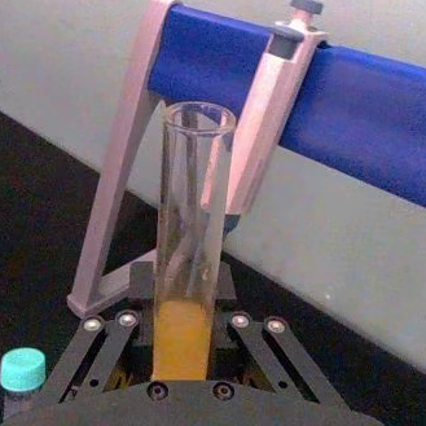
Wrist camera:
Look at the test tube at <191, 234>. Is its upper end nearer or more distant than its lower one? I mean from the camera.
Nearer
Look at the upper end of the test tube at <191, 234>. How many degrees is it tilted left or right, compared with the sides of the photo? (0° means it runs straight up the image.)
7 degrees right
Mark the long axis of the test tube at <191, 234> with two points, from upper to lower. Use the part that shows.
<207, 102> and <172, 381>
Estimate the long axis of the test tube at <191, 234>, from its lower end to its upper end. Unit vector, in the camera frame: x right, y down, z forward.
x=0.13, y=-0.83, z=-0.54
